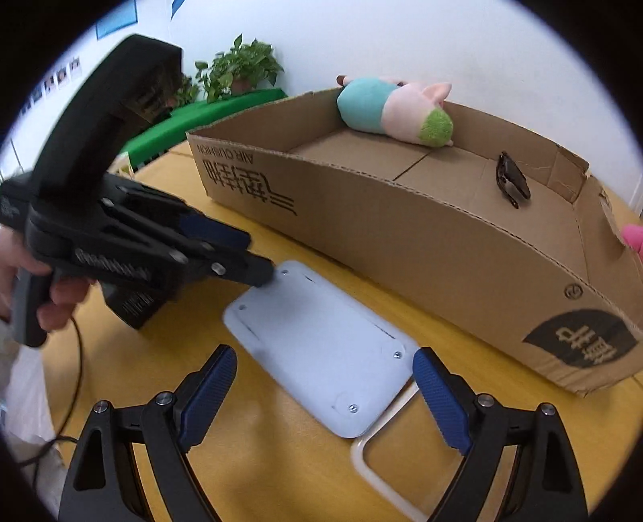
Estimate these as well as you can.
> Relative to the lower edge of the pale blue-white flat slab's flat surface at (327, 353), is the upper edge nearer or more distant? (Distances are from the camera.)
More distant
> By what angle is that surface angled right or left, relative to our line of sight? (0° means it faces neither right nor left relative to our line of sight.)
4 deg left
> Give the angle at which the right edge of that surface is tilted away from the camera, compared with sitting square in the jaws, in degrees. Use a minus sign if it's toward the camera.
-5
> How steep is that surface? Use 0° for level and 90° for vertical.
3 deg
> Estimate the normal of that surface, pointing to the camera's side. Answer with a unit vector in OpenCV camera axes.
[-0.08, -0.63, -0.77]
